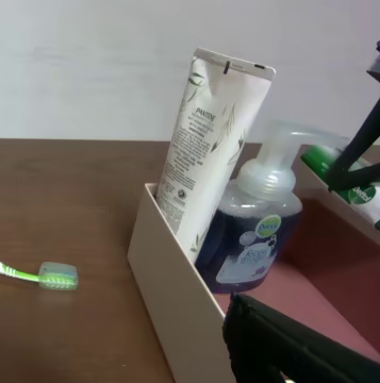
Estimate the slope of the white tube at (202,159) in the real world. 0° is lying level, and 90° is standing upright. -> 81°
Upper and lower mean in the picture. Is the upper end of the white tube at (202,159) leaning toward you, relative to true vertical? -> no
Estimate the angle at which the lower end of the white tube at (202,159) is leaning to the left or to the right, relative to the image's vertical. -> to the left by 17°
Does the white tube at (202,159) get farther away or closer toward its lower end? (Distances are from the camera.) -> farther away
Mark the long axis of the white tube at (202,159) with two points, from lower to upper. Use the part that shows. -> (173,254) and (233,53)
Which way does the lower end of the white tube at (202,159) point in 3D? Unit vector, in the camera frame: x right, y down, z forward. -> (-0.26, 0.91, 0.32)
